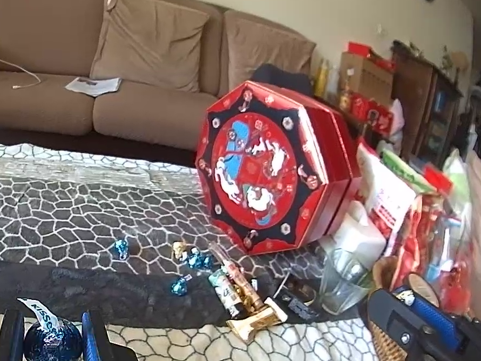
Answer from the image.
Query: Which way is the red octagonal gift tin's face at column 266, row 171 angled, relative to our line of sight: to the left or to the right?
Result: left
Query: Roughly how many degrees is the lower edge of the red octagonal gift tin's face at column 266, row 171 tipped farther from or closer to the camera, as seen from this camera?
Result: 5° farther
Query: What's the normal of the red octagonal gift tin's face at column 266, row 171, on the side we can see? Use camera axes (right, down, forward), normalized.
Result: (-0.64, 0.09, -0.76)
